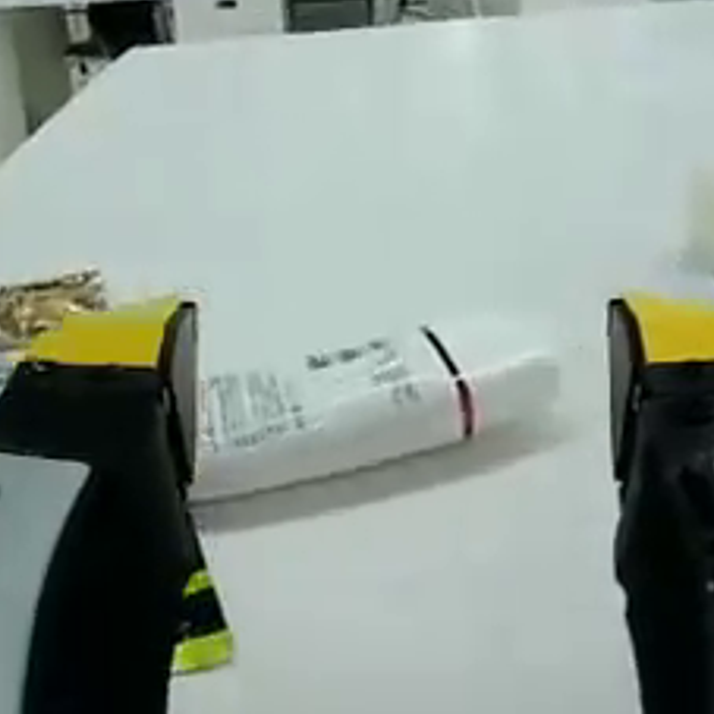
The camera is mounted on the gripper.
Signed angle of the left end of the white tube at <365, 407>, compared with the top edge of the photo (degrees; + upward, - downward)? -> -15
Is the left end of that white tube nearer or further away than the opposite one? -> nearer
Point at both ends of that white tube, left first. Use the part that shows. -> <177, 447> and <549, 345>
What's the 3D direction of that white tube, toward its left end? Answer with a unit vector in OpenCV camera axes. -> [-0.95, 0.27, -0.14]
